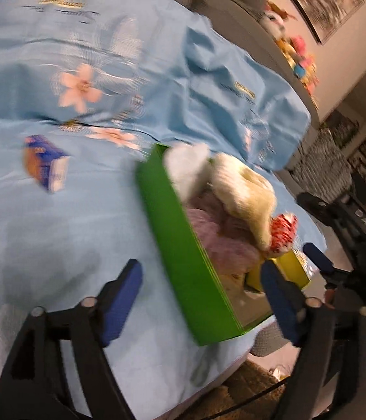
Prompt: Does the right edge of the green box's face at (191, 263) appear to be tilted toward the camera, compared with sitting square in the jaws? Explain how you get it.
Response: Normal (right, down, forward): (-0.80, -0.04, -0.59)
Line between the fingertips: (1.00, 0.01, -0.09)
Result: yes

